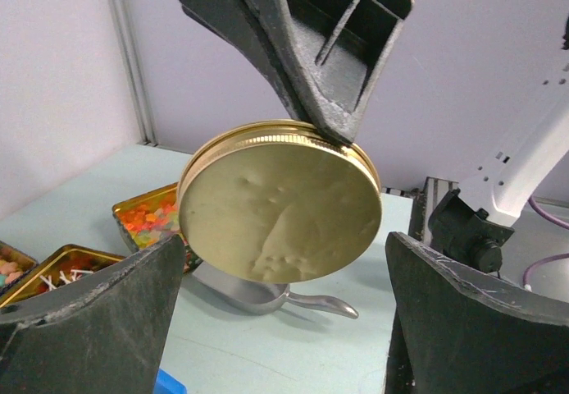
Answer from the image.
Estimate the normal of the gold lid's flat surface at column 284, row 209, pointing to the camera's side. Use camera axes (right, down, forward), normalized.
[0.08, 0.67, -0.74]

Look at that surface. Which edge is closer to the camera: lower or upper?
The upper edge

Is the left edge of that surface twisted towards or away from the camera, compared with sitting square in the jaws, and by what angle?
5° towards the camera

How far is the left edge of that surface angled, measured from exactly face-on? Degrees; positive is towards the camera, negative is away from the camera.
7

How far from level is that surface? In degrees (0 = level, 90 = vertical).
83°

